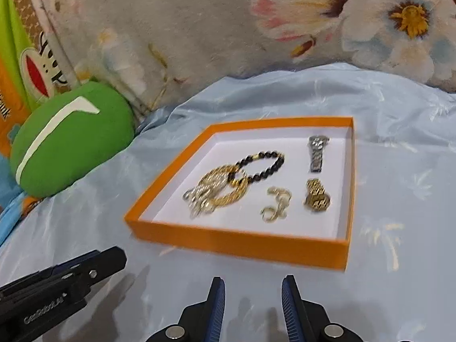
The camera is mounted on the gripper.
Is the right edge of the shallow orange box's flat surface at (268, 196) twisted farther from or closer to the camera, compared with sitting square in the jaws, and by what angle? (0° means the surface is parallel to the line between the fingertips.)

13° closer to the camera.

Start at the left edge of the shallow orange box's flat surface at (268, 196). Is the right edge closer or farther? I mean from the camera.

Closer.

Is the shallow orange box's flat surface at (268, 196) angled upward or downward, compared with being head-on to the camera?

Upward.

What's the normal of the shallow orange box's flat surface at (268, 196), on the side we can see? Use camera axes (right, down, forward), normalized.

x=-0.28, y=-0.81, z=-0.51

